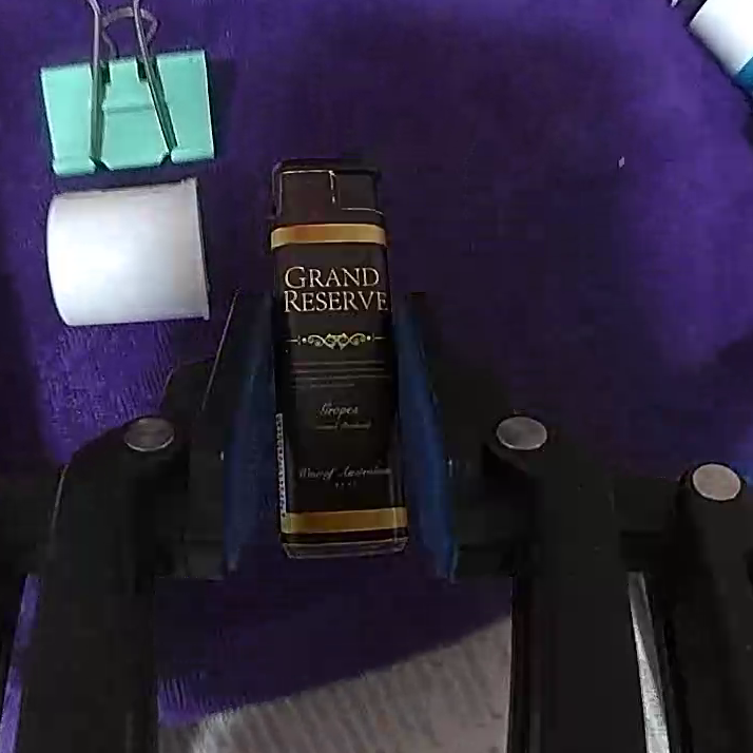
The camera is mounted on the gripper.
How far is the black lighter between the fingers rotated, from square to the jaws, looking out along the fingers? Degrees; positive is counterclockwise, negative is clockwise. 4
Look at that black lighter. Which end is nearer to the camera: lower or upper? lower
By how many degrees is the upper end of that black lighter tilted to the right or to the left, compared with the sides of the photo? 3 degrees left
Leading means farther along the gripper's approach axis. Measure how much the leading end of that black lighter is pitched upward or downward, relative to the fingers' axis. 48 degrees up
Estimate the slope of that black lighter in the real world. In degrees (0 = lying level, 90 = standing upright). 3 degrees
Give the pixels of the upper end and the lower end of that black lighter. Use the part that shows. 325,158 and 347,557
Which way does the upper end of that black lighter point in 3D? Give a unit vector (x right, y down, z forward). [-0.07, -0.99, 0.10]
